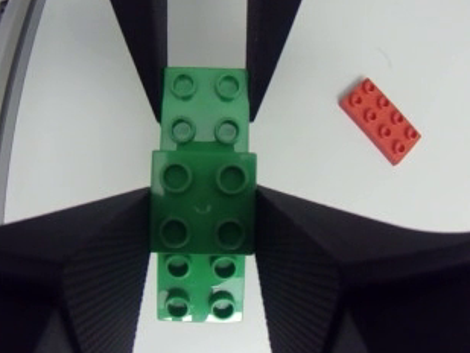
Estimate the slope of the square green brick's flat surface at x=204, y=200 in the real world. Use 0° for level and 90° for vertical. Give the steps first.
Normal (right, down, forward): [0.07, 0.08, -0.99]
Up: [-0.01, -0.18, -0.98]
Result: 16 deg.

